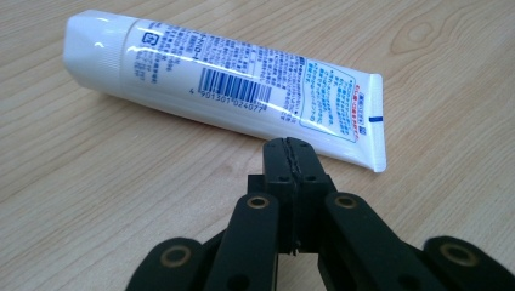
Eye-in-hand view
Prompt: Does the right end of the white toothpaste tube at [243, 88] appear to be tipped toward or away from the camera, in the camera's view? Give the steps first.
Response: Ends: right [400, 128]; left [64, 43]
Axis, left to right (right, down, forward): [0.96, 0.20, 0.21]
Result: Away

